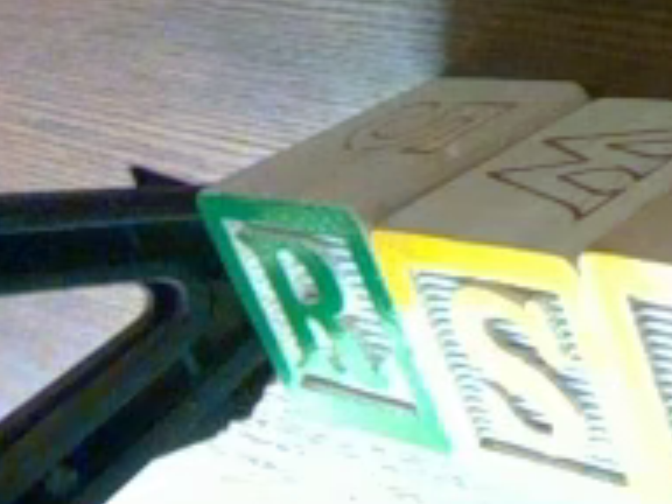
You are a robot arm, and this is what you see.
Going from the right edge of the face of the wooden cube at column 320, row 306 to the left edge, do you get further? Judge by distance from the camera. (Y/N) Y
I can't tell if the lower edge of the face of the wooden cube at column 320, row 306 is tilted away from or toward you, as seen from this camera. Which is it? away from me
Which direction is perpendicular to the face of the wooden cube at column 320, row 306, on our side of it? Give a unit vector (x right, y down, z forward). (-0.76, 0.47, -0.45)
